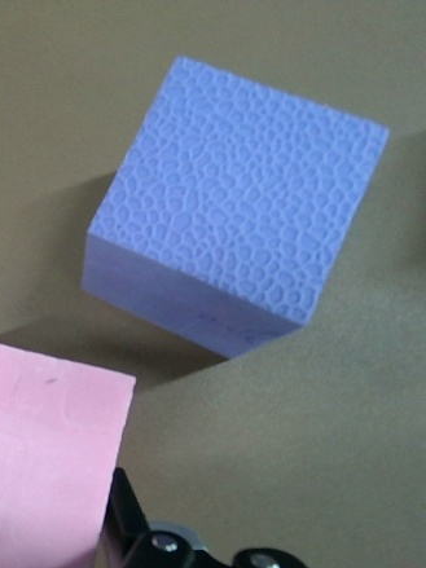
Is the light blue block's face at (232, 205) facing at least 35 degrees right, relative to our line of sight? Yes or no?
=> No
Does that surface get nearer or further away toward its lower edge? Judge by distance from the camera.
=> Nearer
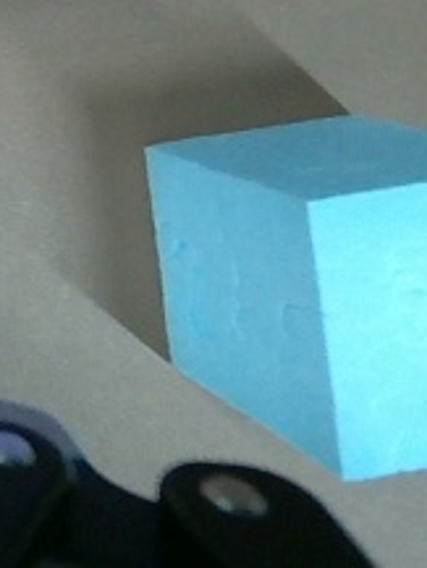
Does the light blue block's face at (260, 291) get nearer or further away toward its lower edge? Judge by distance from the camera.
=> Further away
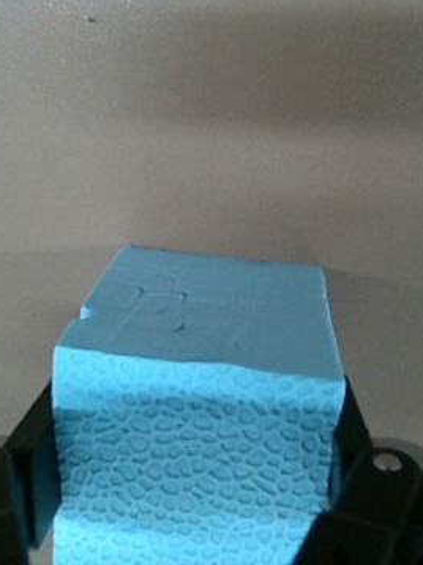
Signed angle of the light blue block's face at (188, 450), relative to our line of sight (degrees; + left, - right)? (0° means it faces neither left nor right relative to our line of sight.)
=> 8
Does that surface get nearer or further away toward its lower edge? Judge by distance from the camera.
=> Further away
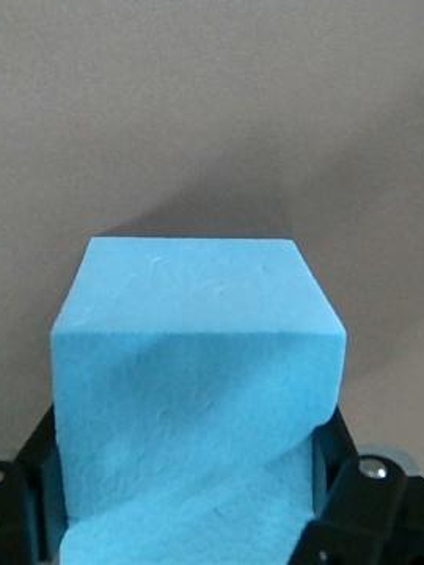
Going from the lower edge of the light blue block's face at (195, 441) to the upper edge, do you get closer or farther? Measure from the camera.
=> Closer
